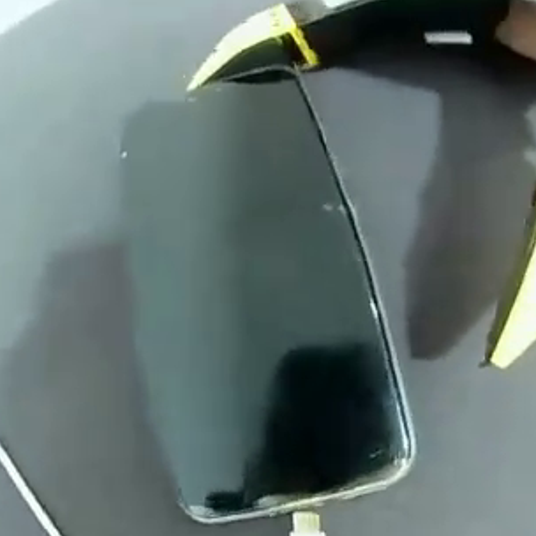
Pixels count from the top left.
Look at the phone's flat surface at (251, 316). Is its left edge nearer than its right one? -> No.
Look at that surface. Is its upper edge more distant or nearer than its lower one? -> More distant.
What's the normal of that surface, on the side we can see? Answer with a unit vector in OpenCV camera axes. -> [-0.17, -0.34, -0.92]
